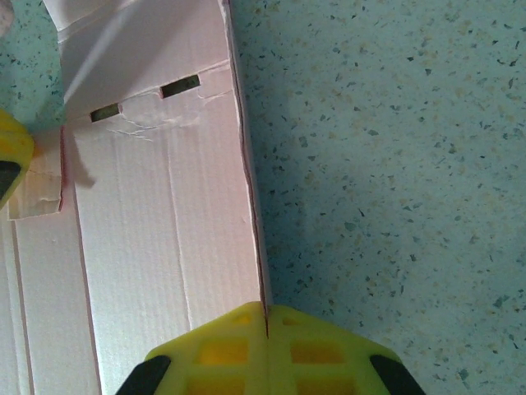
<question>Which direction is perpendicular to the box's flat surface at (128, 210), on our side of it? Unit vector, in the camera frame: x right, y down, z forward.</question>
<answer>x=-0.27, y=0.00, z=-0.96</answer>
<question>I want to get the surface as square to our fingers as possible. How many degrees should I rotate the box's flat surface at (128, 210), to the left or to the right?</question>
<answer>turn it right by 16 deg</answer>
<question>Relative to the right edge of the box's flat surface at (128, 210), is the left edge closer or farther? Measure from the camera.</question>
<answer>farther</answer>
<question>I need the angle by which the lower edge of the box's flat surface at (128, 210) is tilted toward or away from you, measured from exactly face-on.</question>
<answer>away by 3 deg</answer>
